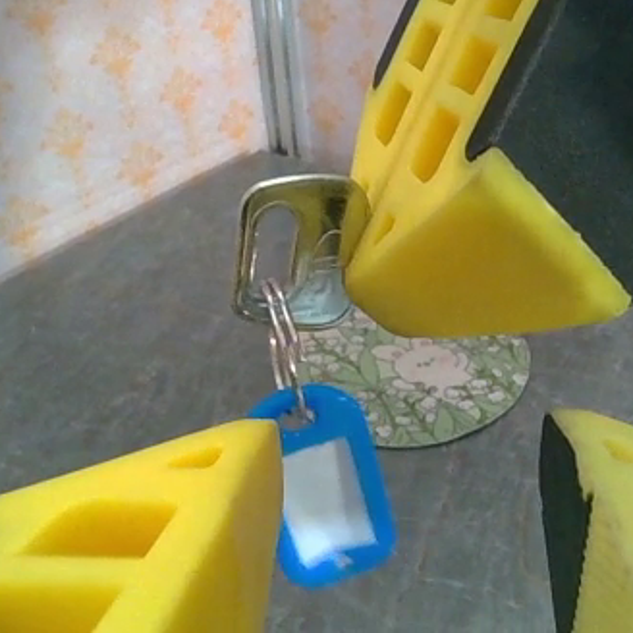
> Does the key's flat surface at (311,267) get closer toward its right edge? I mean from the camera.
no
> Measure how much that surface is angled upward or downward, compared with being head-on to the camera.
20° down
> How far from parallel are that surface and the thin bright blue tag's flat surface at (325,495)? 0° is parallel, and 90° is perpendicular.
28°
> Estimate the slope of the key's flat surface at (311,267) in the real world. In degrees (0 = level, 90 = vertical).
80°
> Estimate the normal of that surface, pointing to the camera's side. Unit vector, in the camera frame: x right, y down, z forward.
[0.29, 0.39, -0.87]
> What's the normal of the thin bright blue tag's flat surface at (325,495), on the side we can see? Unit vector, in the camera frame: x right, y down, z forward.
[-0.11, 0.16, -0.98]
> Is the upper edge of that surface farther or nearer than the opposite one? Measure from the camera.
nearer
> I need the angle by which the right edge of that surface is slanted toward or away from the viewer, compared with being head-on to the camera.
6° toward
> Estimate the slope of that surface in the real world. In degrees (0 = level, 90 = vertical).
63°
